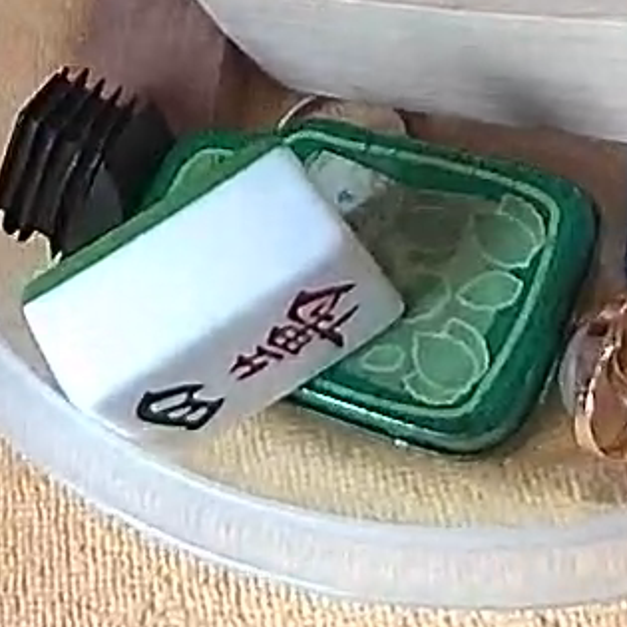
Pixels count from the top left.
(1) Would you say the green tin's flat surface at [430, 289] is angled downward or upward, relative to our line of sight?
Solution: up
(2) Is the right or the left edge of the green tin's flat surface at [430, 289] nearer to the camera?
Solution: the right edge
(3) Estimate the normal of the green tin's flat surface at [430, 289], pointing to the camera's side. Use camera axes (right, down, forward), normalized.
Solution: (-0.29, -0.35, -0.89)
